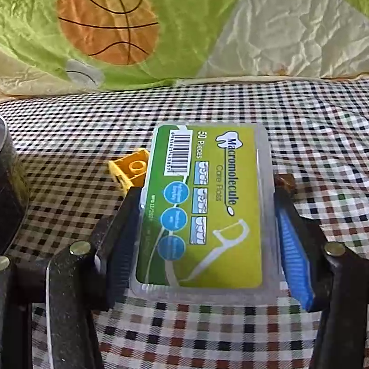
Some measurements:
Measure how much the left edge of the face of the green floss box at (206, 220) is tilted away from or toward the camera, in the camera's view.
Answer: 2 degrees away from the camera
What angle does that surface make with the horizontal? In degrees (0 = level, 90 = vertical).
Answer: 22 degrees
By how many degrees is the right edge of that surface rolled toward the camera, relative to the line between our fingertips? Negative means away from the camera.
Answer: 3
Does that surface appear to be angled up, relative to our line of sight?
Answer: yes
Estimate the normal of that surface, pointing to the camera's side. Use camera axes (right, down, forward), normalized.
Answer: [-0.10, -0.45, -0.89]
